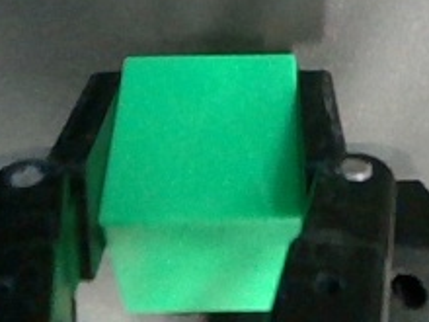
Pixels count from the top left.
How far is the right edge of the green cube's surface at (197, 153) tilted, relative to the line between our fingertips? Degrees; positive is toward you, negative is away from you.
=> 0
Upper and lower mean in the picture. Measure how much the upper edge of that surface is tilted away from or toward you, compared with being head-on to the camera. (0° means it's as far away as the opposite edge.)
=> away from me by 34°
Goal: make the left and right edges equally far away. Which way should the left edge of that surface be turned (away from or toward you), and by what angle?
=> turn it toward me by 5°
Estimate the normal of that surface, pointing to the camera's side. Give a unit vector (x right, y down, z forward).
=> [-0.06, -0.55, -0.83]
